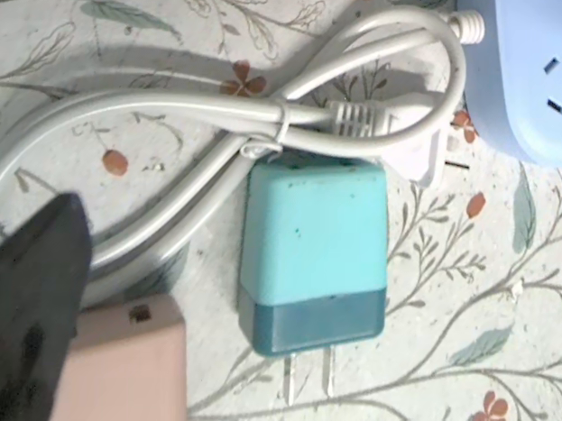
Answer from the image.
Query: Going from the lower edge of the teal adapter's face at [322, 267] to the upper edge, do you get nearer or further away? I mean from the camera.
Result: Nearer.
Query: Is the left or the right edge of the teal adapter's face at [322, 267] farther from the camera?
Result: Right.
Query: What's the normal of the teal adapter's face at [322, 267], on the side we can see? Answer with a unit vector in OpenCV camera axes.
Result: x=0.30, y=0.21, z=-0.93
